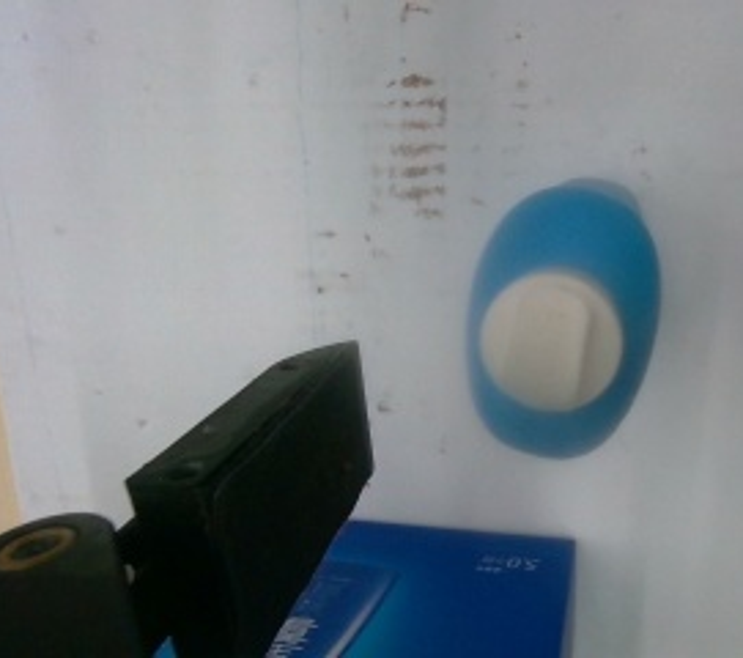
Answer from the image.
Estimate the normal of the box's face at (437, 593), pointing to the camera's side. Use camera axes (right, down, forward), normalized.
(-0.01, -0.97, -0.25)

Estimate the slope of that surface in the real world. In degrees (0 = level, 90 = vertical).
88 deg.

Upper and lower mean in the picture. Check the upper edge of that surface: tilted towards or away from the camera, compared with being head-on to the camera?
Away.

